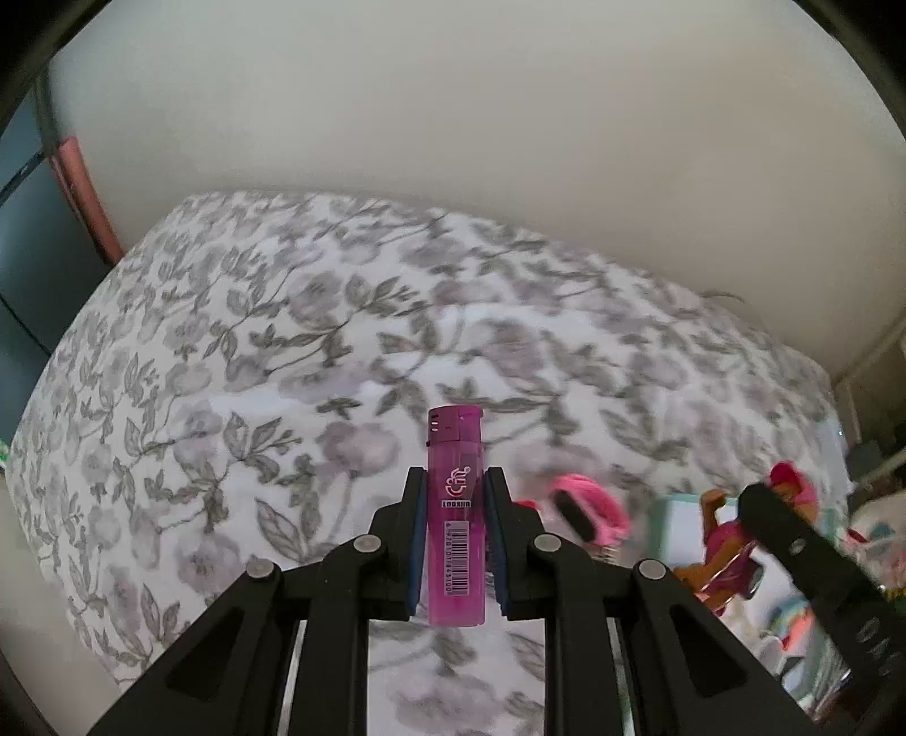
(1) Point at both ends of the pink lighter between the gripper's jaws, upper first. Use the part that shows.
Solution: 454,405 and 455,626
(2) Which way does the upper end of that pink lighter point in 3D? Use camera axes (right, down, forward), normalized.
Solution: [-0.01, -0.90, 0.44]
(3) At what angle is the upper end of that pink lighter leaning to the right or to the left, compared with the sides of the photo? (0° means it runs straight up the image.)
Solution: 0°
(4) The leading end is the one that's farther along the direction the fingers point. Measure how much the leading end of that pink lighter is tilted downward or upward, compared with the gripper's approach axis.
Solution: up by 52°
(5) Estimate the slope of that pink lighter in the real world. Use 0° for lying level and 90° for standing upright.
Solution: 6°
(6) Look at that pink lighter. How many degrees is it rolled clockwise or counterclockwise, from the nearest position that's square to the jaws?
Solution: 0°
